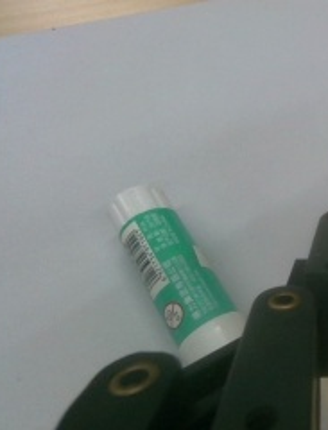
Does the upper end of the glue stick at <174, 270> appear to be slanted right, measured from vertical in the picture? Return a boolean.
False
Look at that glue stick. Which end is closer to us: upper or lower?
The lower end
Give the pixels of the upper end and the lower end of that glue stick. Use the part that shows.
<128, 189> and <219, 349>
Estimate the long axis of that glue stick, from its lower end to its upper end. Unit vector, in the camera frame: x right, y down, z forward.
x=-0.38, y=-0.72, z=0.58
